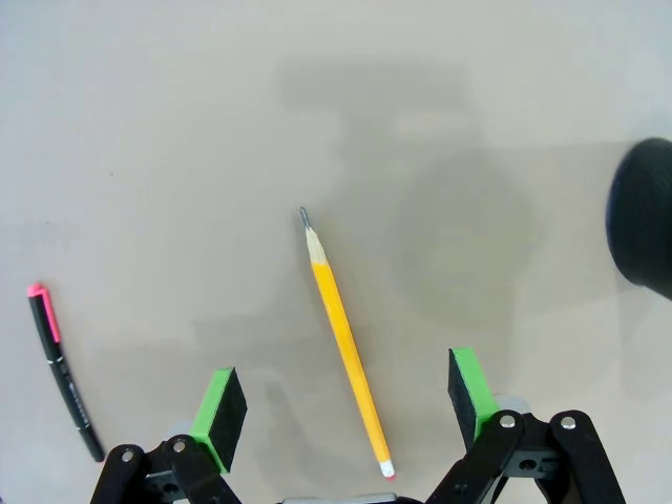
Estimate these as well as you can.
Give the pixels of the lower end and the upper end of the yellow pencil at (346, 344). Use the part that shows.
(391, 479) and (302, 207)
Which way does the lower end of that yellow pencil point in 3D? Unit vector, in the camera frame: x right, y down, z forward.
(0.28, 0.93, 0.23)
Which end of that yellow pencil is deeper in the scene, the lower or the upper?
lower
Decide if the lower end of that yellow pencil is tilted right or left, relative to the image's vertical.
right
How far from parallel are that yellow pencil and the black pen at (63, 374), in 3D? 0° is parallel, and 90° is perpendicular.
14 degrees
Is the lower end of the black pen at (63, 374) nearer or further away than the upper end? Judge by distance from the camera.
further away
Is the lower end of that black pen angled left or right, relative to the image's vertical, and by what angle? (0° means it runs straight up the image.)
right by 20 degrees
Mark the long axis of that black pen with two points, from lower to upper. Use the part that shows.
(100, 462) and (36, 283)
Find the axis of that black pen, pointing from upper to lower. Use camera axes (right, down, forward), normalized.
(0.05, 0.97, 0.24)
